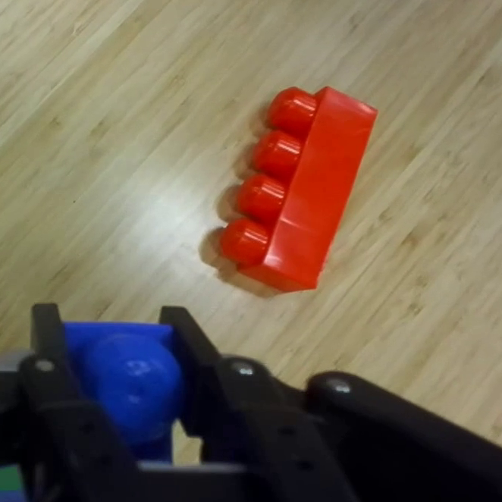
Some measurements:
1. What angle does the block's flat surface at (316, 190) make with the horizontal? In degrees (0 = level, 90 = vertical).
1 deg
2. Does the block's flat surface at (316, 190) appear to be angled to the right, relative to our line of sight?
Yep
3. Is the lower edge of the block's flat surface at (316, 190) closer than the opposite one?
Yep
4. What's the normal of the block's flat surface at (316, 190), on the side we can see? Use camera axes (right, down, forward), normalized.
[0.47, -0.14, -0.87]
